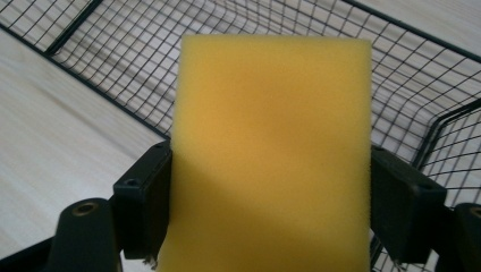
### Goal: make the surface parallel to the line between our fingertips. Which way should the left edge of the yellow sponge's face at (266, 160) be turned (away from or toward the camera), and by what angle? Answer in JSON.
{"turn": "toward", "degrees": 3}

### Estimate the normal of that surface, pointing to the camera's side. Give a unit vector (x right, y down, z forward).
x=-0.05, y=-0.06, z=-1.00

